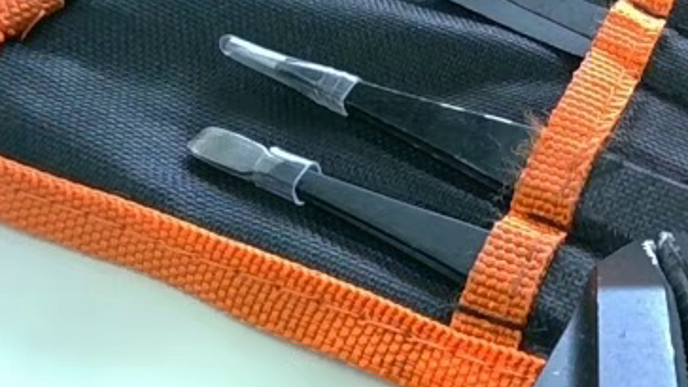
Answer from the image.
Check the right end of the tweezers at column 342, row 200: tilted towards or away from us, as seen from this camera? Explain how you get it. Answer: Ends: right column 477, row 258; left column 192, row 136
Axis, left to right (right, down, forward): [0.84, 0.37, -0.40]
Result: towards
